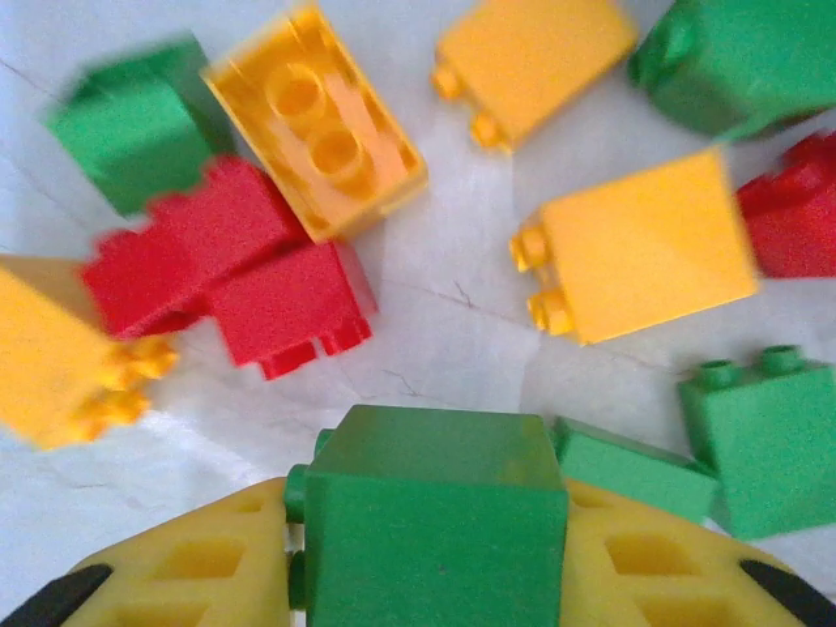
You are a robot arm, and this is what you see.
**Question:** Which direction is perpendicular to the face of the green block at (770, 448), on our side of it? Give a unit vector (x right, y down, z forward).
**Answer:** (-0.05, 0.05, -1.00)

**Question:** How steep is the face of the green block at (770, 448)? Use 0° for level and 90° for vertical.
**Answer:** 0°

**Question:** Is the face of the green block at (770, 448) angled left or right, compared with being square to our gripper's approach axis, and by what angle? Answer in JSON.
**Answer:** {"direction": "left", "degrees": 3}

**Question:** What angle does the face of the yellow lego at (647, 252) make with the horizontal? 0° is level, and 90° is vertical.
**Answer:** 1°

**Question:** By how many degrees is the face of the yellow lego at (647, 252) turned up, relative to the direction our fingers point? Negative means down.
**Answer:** 24

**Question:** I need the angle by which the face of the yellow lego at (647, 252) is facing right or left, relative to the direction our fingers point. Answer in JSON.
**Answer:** {"direction": "left", "degrees": 4}

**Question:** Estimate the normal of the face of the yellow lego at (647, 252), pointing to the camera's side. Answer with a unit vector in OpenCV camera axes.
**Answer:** (-0.06, 0.04, -1.00)

